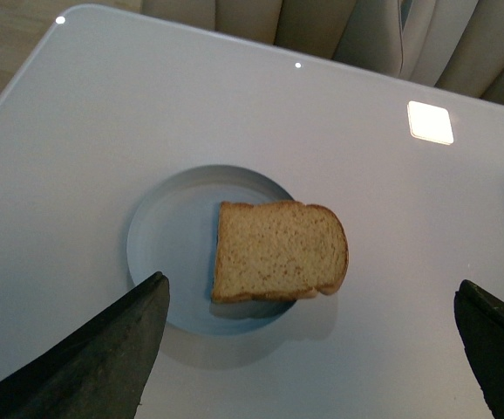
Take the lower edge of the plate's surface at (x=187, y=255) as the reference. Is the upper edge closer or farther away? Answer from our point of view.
farther away
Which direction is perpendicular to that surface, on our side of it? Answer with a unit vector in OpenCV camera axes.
(0.12, -0.51, -0.85)
